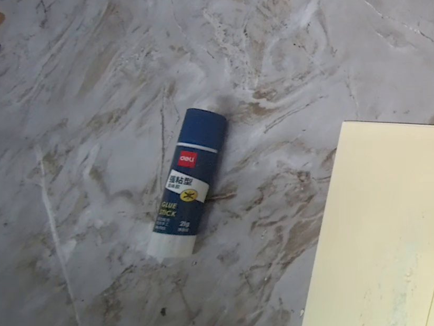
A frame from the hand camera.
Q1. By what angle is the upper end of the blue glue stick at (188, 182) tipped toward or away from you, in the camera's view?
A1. Away by 1°.

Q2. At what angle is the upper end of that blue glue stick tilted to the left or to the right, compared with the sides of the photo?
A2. Right by 16°.

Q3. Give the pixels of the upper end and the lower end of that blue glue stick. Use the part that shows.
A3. (208, 111) and (165, 258)

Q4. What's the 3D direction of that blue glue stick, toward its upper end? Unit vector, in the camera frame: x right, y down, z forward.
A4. x=0.23, y=-0.97, z=0.07

